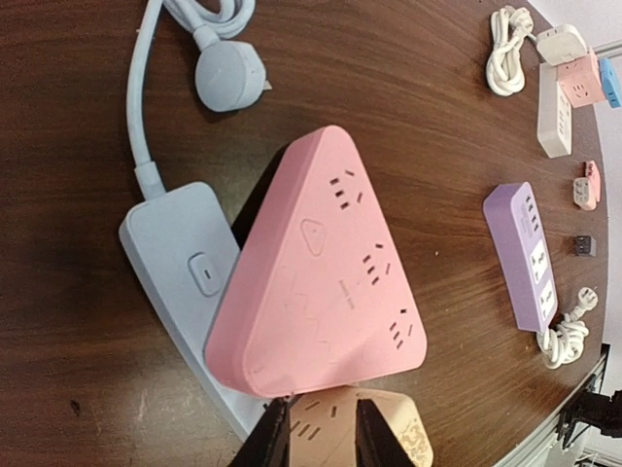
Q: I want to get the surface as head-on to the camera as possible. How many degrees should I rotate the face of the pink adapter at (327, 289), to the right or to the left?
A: Turn it 46° to the left.
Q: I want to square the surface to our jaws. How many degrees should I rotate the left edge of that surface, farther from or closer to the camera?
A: Turn it 45° farther from the camera.
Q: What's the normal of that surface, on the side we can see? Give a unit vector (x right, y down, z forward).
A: x=0.68, y=-0.18, z=-0.71
